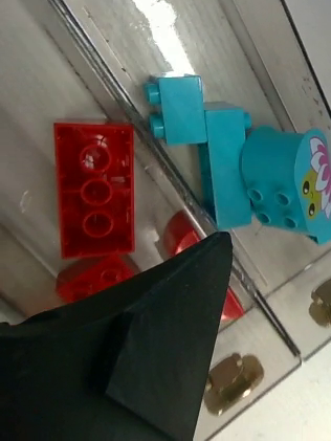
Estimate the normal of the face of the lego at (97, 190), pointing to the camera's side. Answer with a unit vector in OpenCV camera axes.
x=0.08, y=0.33, z=-0.94
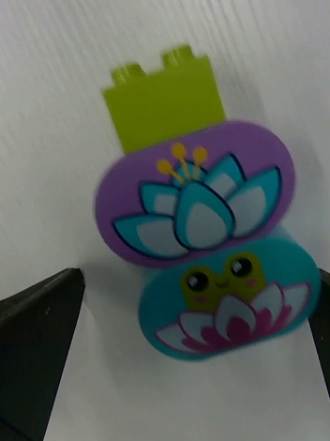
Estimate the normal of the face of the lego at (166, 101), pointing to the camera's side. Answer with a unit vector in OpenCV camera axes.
x=-0.02, y=0.29, z=-0.96
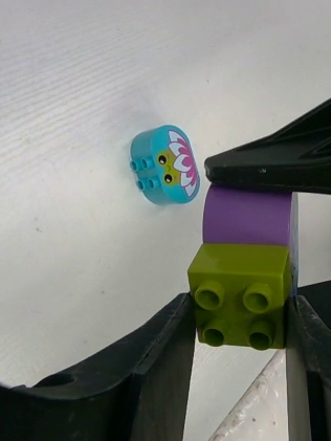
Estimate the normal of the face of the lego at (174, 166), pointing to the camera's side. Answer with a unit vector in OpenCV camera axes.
x=0.53, y=0.01, z=-0.85
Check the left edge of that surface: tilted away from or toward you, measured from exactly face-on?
toward
